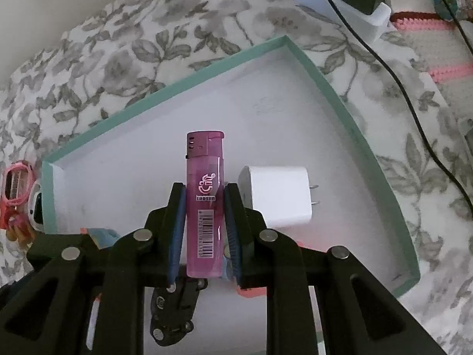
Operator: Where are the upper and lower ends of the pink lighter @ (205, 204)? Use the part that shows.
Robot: (206, 131) and (205, 277)
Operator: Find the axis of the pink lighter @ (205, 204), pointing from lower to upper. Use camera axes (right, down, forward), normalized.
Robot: x=-0.01, y=-1.00, z=0.00
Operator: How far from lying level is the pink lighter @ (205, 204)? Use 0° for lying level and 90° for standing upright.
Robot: 13 deg
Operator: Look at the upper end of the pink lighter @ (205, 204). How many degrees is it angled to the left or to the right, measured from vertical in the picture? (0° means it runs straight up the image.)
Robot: 0 deg
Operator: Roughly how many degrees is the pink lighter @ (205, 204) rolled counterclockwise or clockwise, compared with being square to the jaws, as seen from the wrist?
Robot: 0 deg
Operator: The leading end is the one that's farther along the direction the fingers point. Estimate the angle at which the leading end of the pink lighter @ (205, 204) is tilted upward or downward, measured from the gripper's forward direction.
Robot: 63 deg upward
